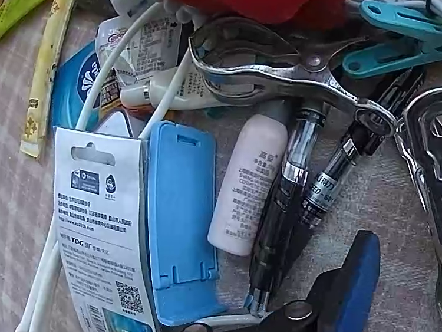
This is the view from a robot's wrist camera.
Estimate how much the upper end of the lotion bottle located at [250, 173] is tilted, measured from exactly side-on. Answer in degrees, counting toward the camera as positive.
-3

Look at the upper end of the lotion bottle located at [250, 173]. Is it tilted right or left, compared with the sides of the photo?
Right.

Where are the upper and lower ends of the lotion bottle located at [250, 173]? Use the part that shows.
[281, 98] and [225, 251]

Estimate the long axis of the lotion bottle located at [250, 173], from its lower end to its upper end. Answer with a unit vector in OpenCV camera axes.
x=0.37, y=-0.93, z=0.03

